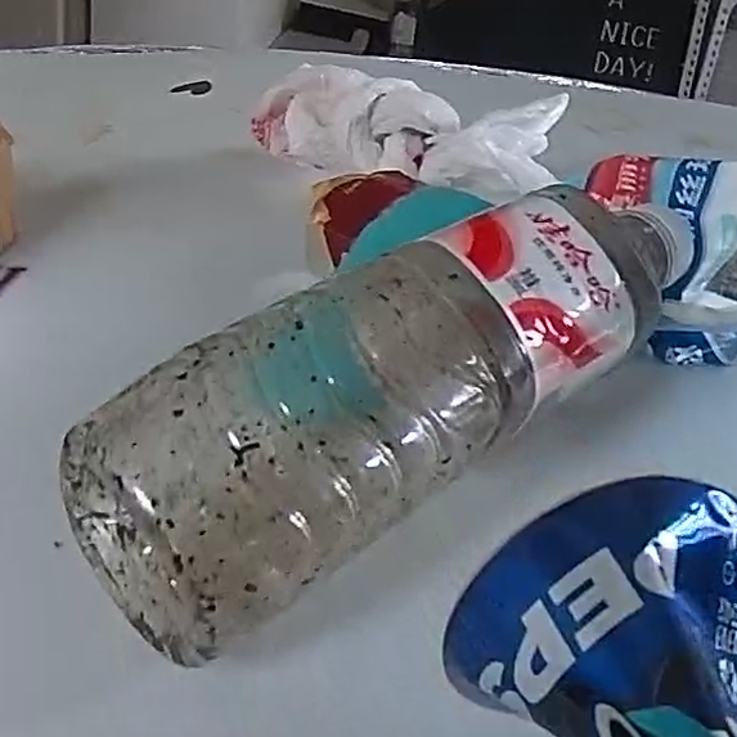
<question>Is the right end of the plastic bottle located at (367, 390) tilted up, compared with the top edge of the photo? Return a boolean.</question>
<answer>true</answer>
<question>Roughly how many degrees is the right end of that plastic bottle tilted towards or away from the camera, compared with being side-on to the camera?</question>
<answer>37 degrees away from the camera</answer>
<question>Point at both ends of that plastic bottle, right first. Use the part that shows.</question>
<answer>(651, 222) and (100, 579)</answer>
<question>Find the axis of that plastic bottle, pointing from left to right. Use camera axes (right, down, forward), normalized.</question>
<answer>[0.71, -0.43, 0.55]</answer>
